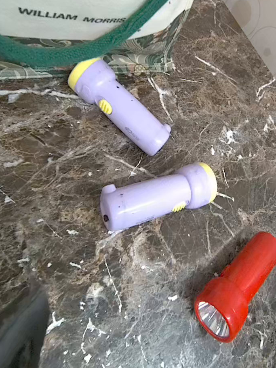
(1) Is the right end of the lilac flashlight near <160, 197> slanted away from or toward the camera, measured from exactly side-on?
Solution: away
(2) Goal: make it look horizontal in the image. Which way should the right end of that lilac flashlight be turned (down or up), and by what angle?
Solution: turn it 17 degrees down
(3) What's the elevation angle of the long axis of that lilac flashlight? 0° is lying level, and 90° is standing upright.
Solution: 3 degrees
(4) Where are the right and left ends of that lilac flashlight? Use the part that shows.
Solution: <216, 179> and <101, 215>
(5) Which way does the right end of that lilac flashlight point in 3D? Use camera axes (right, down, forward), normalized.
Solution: x=0.90, y=-0.22, z=0.38
